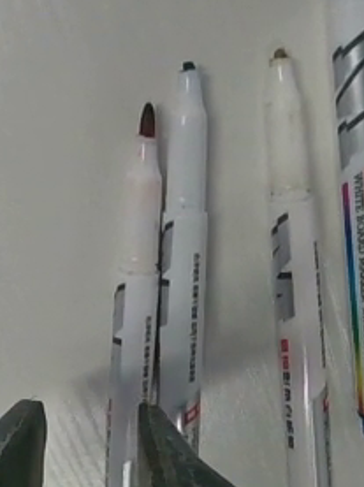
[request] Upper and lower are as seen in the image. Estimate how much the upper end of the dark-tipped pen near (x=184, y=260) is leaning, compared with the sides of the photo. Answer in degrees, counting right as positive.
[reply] 2
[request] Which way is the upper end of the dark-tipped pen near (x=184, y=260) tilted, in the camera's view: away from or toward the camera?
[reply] toward the camera
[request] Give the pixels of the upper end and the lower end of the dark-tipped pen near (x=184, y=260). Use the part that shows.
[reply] (x=190, y=62) and (x=178, y=448)
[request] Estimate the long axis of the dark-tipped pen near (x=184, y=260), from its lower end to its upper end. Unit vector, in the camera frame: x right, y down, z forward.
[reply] x=0.02, y=-0.99, z=-0.14
